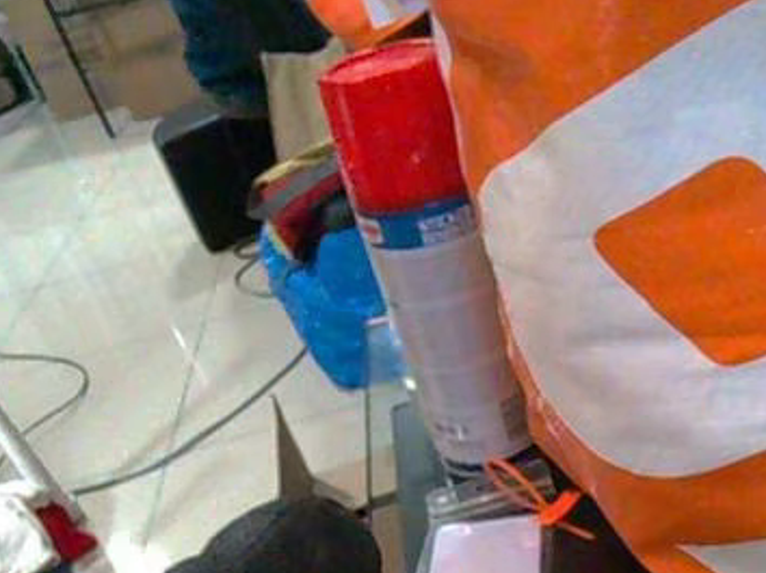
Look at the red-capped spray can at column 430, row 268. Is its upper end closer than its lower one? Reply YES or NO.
YES
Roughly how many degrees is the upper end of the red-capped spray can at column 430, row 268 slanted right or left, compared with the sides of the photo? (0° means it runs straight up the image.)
left by 16°
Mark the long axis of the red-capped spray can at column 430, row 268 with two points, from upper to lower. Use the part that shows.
column 367, row 49 and column 486, row 464
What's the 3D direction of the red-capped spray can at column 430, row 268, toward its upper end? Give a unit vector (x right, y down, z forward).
x=-0.27, y=-0.86, z=-0.42
